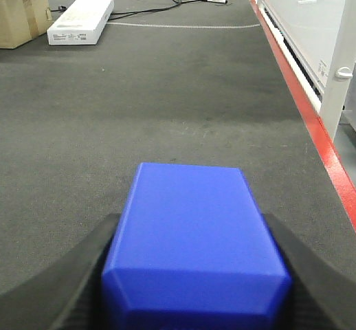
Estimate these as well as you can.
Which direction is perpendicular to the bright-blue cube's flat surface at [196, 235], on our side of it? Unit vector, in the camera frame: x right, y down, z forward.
[0.07, -0.89, -0.45]
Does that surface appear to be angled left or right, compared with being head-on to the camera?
right
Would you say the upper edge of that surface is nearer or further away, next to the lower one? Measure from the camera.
further away
